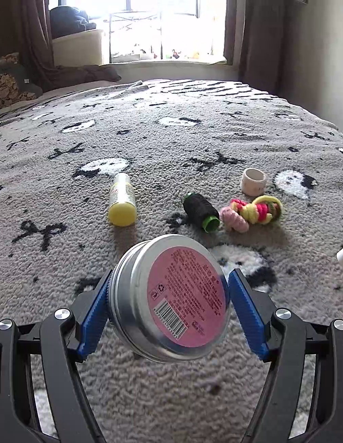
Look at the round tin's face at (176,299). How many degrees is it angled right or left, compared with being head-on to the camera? 36° right
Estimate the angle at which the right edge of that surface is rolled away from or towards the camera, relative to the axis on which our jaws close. 34° away from the camera
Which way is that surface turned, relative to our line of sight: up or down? Up
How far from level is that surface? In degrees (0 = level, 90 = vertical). 36°
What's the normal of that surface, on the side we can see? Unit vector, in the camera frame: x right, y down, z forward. (0.56, -0.43, -0.70)
